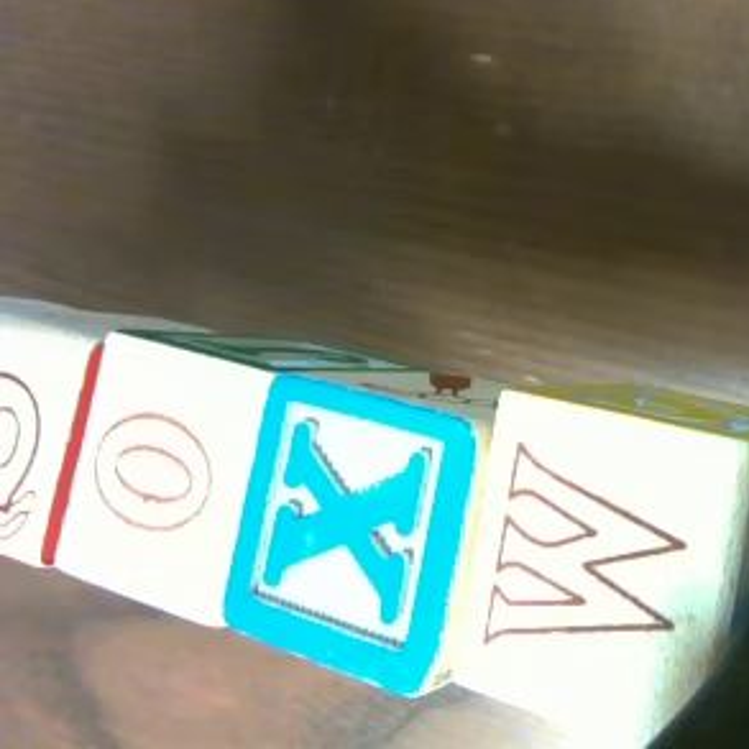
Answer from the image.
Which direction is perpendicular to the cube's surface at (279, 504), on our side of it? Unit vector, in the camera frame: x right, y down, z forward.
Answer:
(-0.65, -0.03, -0.76)
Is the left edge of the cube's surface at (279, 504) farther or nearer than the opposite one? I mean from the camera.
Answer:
Farther
